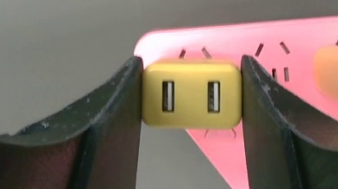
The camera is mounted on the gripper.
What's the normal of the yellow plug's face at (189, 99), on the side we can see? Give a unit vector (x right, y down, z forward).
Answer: (-0.11, 0.21, -0.97)
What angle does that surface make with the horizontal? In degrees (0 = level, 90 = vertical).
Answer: 8°
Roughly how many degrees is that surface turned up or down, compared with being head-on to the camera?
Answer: 13° down
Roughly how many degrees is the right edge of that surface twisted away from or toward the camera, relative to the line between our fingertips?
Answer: 2° toward
